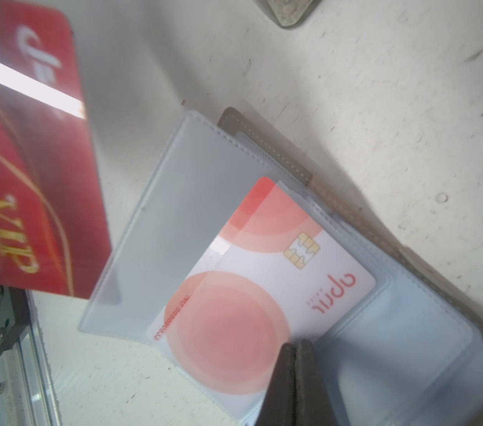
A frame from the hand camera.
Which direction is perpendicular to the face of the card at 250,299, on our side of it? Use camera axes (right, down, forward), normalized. (-0.40, 0.15, -0.90)
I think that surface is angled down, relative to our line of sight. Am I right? Yes.
